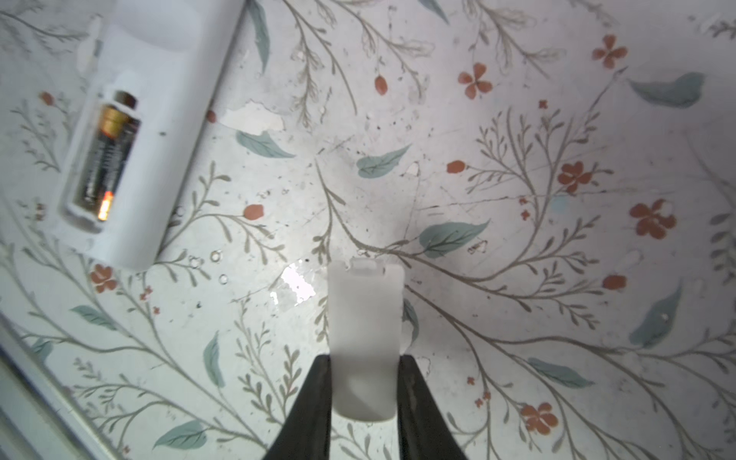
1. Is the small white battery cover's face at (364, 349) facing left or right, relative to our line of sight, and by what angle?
Right by 2°
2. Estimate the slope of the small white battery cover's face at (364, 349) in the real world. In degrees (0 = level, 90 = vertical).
13°
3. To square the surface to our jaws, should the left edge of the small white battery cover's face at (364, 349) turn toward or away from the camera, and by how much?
Turn it away from the camera by 1°
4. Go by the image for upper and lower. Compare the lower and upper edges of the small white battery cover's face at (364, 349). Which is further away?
Lower
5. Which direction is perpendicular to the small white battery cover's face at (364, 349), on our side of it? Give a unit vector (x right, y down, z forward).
(0.04, 0.25, -0.97)
